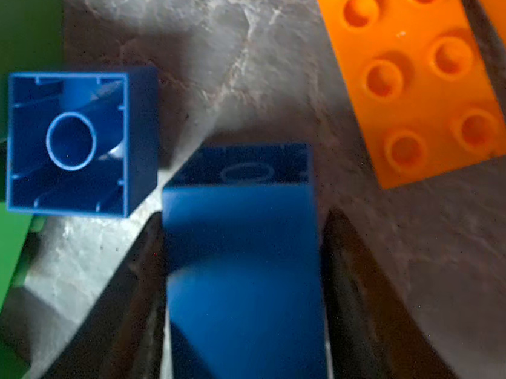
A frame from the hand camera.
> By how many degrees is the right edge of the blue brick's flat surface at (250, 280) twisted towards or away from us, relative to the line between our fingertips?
8° towards us
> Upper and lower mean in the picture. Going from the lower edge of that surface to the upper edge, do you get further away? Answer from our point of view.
no
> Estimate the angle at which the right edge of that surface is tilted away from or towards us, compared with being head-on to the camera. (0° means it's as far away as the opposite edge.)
7° towards us
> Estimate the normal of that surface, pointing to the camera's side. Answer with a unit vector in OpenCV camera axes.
x=-0.09, y=0.33, z=-0.94
